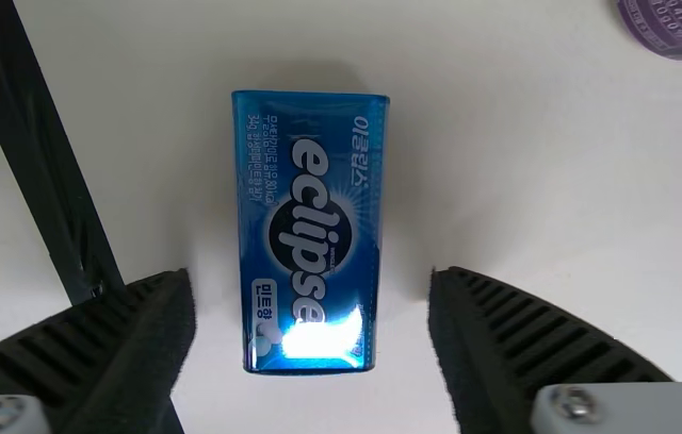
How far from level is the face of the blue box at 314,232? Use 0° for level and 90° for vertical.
2°
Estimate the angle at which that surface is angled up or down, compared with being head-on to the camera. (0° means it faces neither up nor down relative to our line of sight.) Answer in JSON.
{"direction": "down", "degrees": 13}
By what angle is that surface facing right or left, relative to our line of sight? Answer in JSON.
{"direction": "right", "degrees": 2}
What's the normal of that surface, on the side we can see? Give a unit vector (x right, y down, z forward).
(0.09, 0.18, -0.98)
